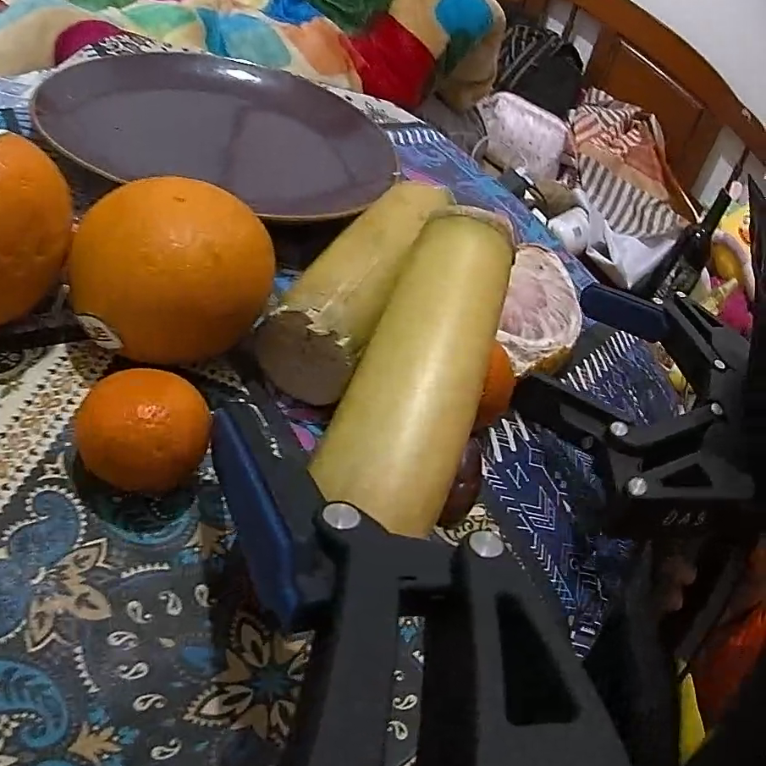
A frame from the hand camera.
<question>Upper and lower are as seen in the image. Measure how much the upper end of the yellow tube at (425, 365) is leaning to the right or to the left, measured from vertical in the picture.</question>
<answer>Right by 18 degrees.</answer>
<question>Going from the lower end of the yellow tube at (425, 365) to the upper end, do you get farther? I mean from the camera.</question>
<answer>Yep.</answer>
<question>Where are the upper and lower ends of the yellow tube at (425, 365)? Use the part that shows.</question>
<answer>(466, 206) and (362, 518)</answer>
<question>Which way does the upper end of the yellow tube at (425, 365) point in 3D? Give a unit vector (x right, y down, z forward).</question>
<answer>(0.33, -0.81, 0.49)</answer>
